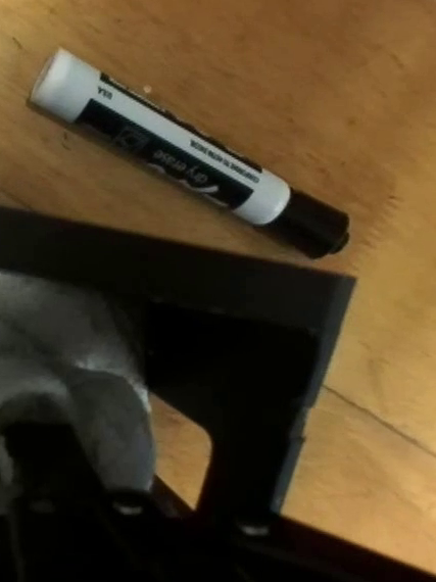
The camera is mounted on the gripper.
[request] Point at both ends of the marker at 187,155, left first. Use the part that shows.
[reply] 40,73 and 345,244
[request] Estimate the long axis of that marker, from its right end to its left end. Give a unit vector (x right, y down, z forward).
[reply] x=-0.76, y=-0.45, z=-0.47
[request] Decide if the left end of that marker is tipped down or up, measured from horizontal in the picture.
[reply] Up
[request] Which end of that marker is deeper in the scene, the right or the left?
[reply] Right
